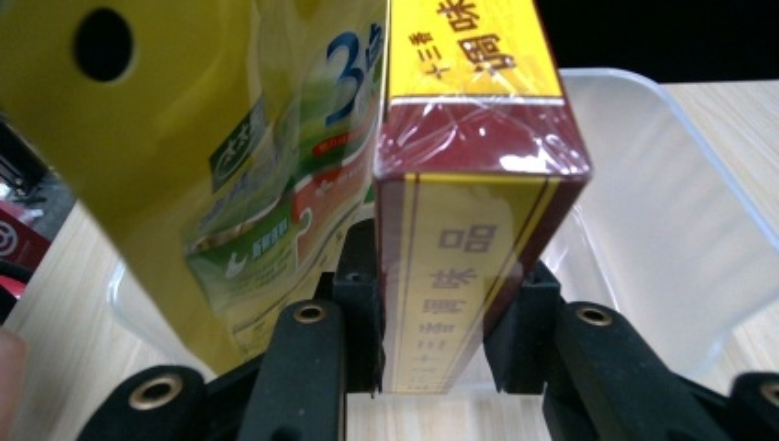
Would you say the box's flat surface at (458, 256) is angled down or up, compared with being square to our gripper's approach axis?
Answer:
down
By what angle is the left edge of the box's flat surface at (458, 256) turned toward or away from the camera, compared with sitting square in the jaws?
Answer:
1 degree toward
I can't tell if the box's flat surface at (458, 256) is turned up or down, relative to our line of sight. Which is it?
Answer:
down
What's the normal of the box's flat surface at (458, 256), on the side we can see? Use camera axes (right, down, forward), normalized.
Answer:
x=0.01, y=0.78, z=-0.62
